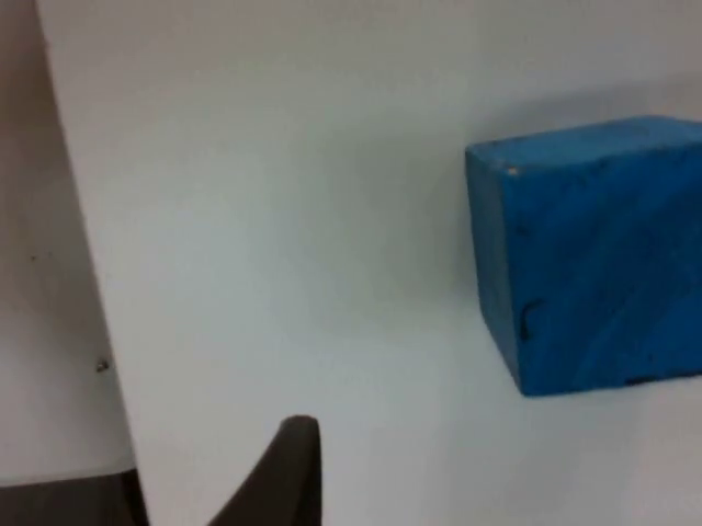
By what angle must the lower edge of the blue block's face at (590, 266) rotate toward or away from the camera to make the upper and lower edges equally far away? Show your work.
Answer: Normal (right, down, forward): x=-0.05, y=0.30, z=-0.95
Result: Turn it toward the camera by 18°.
